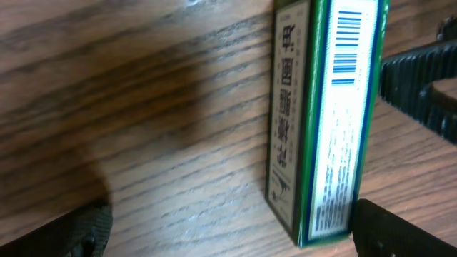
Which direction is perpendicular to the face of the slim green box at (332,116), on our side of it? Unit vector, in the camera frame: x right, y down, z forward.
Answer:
[0.16, 0.23, -0.96]
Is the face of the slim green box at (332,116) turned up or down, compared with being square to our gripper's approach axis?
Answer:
Up
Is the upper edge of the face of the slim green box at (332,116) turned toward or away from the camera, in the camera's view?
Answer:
Toward the camera
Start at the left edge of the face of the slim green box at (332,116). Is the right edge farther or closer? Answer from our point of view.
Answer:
Farther
